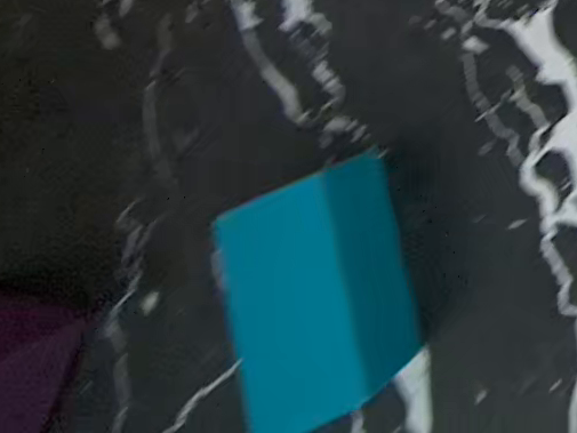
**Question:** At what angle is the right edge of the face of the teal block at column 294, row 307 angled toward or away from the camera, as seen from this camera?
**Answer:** toward by 31 degrees

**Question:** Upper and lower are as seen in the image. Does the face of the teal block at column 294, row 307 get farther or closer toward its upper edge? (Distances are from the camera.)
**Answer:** closer

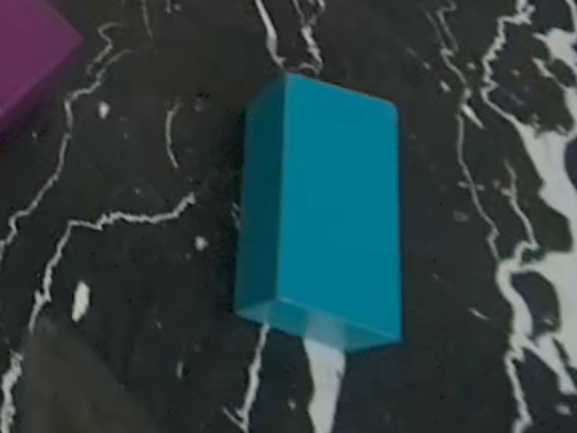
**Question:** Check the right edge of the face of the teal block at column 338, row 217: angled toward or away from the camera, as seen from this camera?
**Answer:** away

